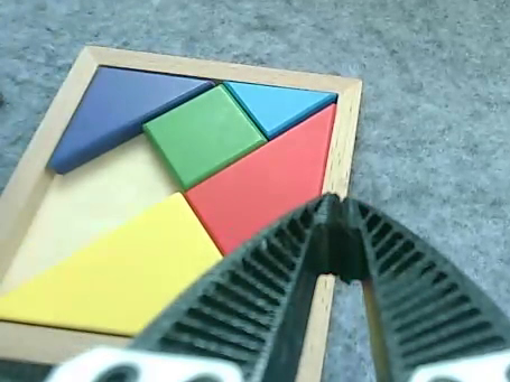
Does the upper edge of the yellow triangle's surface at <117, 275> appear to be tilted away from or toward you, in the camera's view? Away from me
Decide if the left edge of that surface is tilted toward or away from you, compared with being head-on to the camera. Away from me
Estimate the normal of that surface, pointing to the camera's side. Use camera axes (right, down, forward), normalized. [-0.12, -0.43, -0.89]
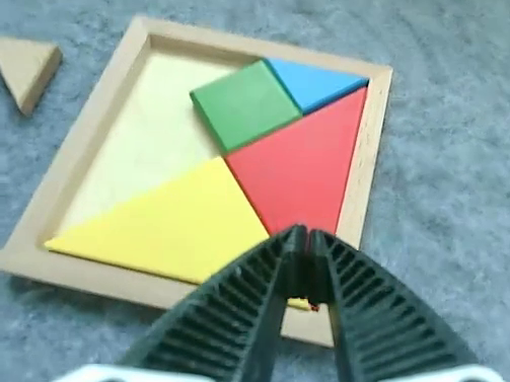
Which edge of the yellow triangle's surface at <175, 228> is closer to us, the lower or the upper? The lower edge
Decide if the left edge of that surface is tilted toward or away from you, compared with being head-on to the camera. Away from me
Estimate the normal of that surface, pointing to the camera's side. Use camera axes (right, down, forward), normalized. [-0.09, -0.40, -0.91]
